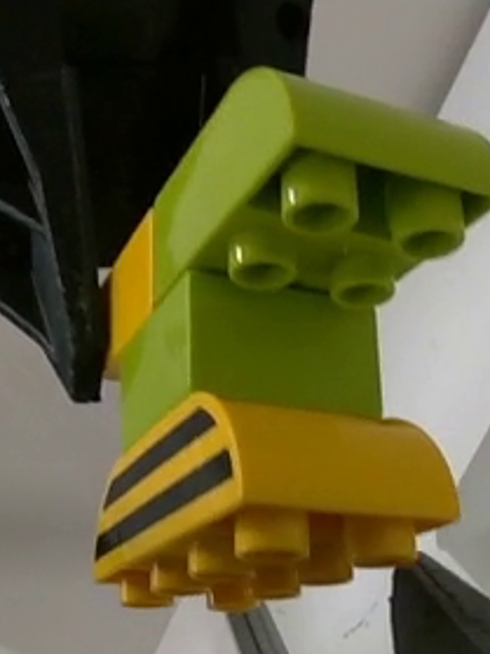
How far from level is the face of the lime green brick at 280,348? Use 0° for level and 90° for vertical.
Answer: 86 deg
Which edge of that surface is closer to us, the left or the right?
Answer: the left edge
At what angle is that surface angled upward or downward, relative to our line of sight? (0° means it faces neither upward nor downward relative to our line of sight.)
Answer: upward by 23 deg
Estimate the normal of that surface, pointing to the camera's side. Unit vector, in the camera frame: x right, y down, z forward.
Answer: [0.35, -0.38, -0.85]
